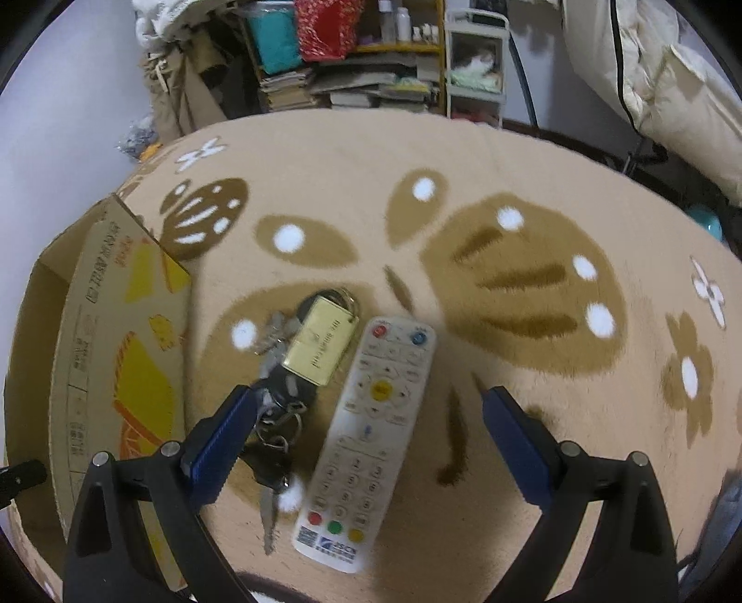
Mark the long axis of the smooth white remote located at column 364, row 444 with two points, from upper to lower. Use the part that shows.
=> column 405, row 318 and column 319, row 564
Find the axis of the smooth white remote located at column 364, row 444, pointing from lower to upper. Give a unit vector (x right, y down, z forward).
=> [0.31, -0.84, 0.44]
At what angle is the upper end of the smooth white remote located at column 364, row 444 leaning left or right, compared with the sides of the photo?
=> Right by 19°.
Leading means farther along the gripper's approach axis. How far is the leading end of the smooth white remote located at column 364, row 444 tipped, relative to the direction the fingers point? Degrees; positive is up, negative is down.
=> 49
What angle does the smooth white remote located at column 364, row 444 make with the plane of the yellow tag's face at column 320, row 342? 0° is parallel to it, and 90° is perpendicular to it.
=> 10°.
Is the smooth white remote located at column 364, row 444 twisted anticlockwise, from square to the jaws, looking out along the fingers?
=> Nope.
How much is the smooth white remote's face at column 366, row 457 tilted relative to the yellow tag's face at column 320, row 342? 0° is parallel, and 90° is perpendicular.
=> 31°.
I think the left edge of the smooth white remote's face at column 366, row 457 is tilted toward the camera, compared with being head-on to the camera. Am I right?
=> Nope.
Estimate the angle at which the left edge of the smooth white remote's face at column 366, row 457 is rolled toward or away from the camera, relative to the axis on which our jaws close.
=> Away by 13°.
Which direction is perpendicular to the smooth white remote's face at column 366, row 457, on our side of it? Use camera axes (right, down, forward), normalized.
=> [-0.21, -0.51, -0.83]
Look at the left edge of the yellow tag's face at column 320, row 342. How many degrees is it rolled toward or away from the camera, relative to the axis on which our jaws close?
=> Toward by 12°.
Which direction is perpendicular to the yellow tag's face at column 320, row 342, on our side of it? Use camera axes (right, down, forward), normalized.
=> [0.22, -0.21, -0.95]
